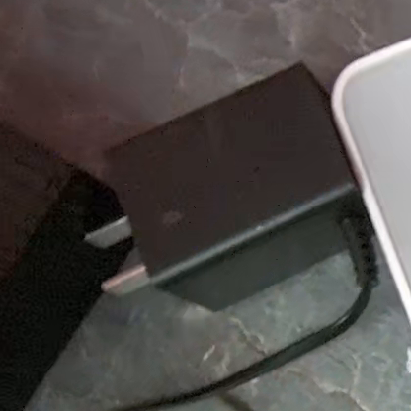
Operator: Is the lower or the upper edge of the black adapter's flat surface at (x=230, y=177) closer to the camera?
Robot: Lower
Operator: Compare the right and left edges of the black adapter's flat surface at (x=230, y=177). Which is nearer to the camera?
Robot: Right
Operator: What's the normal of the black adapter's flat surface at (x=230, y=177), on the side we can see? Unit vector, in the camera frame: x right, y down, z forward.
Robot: x=-0.50, y=-0.35, z=-0.79
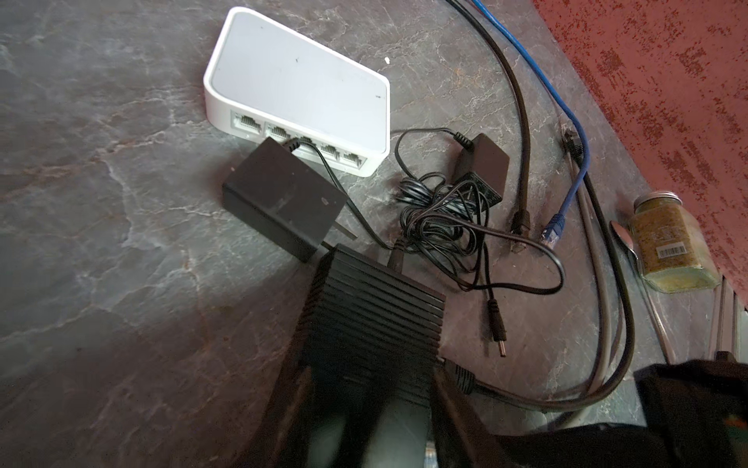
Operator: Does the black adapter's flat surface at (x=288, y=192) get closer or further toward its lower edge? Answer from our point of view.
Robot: Closer
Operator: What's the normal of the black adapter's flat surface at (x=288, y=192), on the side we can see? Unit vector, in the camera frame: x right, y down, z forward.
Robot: x=0.44, y=-0.33, z=-0.83
